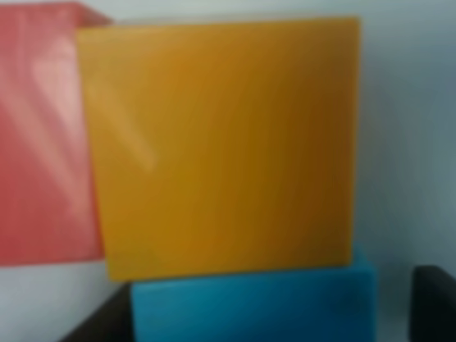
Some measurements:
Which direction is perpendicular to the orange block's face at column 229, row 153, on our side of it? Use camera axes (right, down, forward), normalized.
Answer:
x=0.00, y=0.18, z=-0.98
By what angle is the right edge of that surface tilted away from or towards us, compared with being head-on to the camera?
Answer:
0°
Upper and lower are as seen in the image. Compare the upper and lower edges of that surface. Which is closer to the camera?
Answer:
the upper edge
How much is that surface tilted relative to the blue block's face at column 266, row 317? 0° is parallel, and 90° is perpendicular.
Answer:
1°
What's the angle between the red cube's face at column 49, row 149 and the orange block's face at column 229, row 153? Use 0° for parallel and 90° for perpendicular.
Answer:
3°
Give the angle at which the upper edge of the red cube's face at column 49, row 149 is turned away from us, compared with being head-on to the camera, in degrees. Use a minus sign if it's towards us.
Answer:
-6
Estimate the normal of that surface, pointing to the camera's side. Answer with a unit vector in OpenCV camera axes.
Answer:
x=0.03, y=0.13, z=-0.99
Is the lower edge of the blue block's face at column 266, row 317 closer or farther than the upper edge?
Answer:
farther
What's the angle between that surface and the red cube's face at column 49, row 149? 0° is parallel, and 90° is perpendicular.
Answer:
3°
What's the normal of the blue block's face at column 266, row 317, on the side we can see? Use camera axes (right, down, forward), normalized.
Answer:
x=-0.02, y=0.17, z=-0.99
